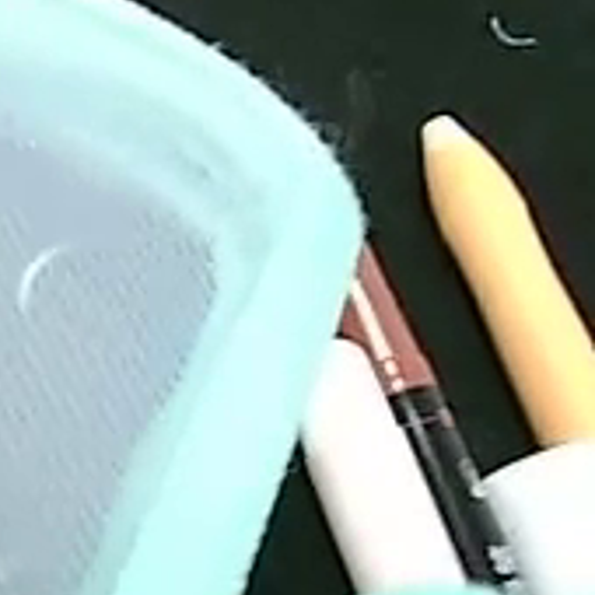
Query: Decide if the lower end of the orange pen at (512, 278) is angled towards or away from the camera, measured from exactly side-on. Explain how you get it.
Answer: Ends: lower (584, 442); upper (439, 116)
Axis, upper to lower (right, down, forward): (0.32, 0.83, -0.45)
Result: Towards.
